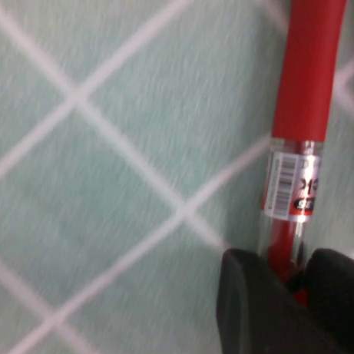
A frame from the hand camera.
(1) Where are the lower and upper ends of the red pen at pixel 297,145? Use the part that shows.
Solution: 278,279 and 316,0
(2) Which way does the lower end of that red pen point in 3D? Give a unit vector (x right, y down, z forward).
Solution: x=-0.08, y=0.99, z=0.15
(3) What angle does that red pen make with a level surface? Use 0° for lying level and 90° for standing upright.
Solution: 2°.
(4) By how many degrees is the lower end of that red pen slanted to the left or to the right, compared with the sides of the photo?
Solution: 8° left.
